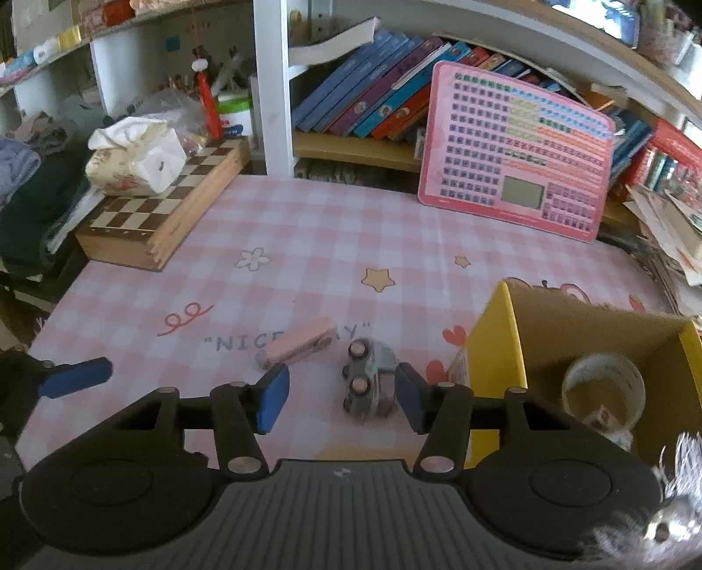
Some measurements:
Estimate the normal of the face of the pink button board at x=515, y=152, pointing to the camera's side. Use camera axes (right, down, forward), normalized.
[-0.11, 0.39, -0.92]
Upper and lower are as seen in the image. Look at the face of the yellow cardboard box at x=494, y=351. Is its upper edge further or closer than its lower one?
Further
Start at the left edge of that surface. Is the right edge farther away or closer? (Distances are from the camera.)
Closer
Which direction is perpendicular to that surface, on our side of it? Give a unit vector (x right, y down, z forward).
[-0.99, -0.14, 0.03]
